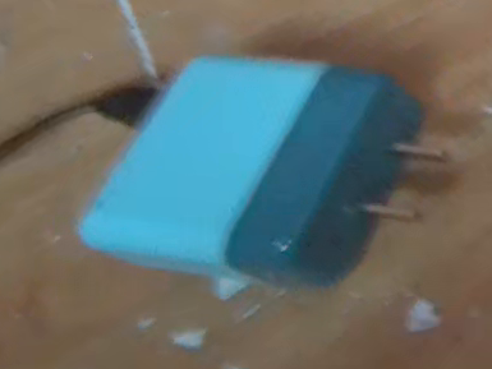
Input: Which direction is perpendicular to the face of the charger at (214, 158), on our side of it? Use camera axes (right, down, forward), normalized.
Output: x=-0.53, y=-0.30, z=-0.80
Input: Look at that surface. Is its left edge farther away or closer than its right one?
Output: Farther away
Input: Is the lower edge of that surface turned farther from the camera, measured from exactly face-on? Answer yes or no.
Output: No
